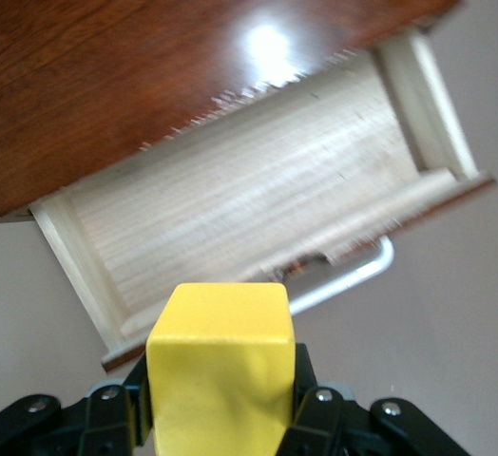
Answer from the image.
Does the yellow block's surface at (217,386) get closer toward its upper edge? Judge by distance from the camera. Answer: yes
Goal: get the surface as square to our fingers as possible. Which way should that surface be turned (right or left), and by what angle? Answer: turn it 2° right
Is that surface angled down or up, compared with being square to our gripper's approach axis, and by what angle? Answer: 2° down
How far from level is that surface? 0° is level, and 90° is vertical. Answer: 7°
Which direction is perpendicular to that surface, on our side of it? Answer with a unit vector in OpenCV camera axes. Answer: x=-0.04, y=0.15, z=-0.99
